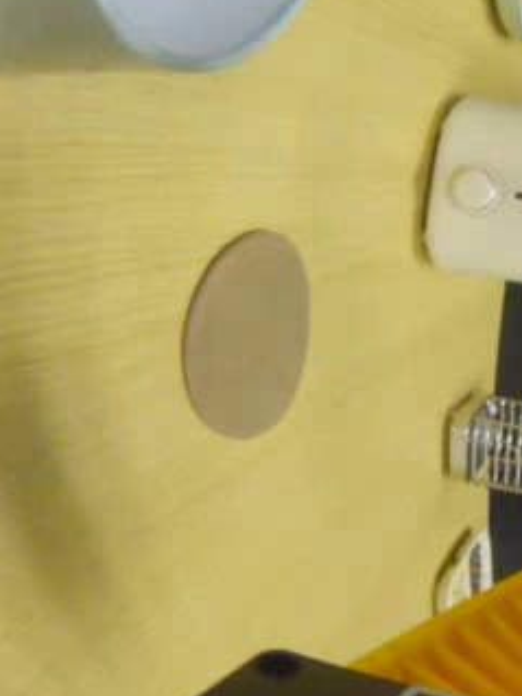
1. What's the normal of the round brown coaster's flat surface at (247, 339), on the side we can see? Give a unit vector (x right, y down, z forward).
(0.82, 0.17, -0.55)
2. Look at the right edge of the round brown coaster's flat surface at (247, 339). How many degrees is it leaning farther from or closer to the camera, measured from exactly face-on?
Farther by 55 deg.
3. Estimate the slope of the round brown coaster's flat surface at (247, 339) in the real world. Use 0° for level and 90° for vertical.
1 deg.
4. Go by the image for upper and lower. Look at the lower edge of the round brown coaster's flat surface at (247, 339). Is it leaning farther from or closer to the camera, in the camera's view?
Farther.
